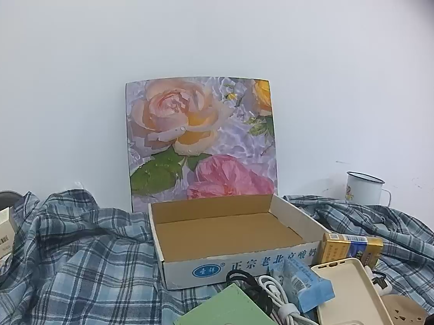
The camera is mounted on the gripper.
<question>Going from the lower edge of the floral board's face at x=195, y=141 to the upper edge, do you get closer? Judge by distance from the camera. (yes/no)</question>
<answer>No</answer>
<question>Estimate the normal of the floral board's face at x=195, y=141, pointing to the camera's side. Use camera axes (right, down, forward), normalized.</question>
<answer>x=0.17, y=-0.11, z=-0.98</answer>
